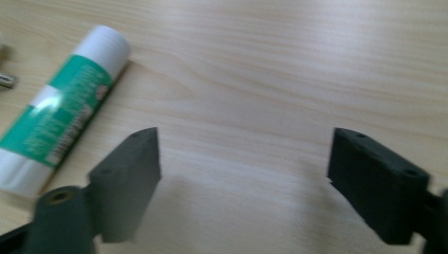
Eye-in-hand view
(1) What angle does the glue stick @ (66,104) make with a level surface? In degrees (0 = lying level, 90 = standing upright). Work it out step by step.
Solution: Ends: upper (117,32); lower (4,190)
Axis, lower to upper (right, down, forward): [0.28, -0.86, 0.43]
Up: [-0.03, -0.48, -0.88]
Result: 1°.
